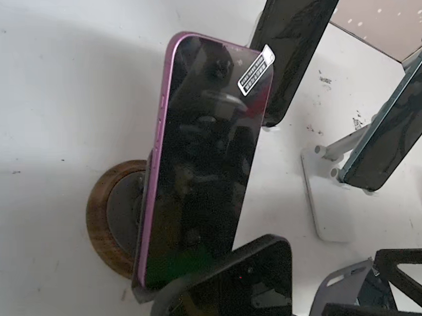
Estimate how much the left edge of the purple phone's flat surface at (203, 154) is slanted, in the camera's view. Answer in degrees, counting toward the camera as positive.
35

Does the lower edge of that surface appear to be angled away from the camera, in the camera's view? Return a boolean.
true

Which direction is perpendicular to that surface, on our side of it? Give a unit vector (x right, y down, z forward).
(0.56, 0.33, -0.76)

